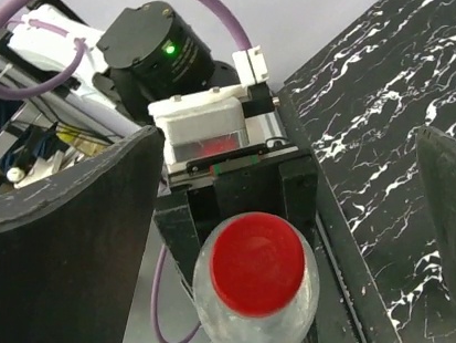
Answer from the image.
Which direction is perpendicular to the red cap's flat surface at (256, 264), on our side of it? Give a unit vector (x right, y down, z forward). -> (-0.20, -0.21, -0.96)
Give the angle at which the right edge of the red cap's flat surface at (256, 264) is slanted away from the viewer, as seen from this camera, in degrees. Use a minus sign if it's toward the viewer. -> -8
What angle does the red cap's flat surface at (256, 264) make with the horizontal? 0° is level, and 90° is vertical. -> 42 degrees.
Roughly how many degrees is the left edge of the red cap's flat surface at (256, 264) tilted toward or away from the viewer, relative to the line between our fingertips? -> 3 degrees away.
